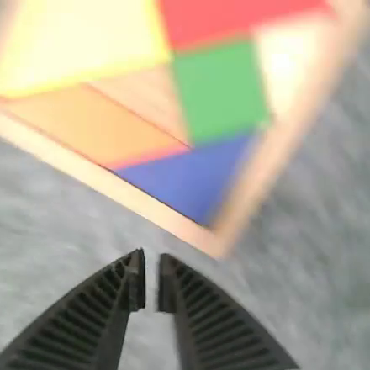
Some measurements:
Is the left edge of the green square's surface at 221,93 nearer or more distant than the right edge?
Nearer
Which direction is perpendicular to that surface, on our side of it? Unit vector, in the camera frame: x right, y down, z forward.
(0.10, 0.17, -0.98)
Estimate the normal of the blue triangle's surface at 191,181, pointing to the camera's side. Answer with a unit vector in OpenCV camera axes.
(0.09, 0.22, -0.97)
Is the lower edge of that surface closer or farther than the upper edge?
Farther
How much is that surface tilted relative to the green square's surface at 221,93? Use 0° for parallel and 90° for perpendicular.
3 degrees
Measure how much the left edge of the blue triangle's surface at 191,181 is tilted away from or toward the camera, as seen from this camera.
6 degrees toward
